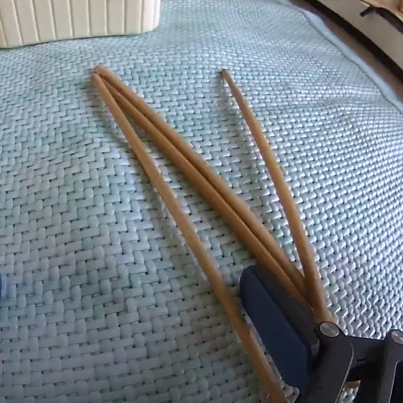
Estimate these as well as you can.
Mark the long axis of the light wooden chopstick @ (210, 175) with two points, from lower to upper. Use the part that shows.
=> (310, 295) and (97, 65)
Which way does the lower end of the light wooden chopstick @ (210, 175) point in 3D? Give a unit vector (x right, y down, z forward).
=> x=0.64, y=0.73, z=-0.26
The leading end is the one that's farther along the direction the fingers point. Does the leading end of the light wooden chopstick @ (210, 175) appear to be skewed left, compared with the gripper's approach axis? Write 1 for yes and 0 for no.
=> 1
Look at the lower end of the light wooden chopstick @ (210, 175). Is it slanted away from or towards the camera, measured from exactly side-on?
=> Towards
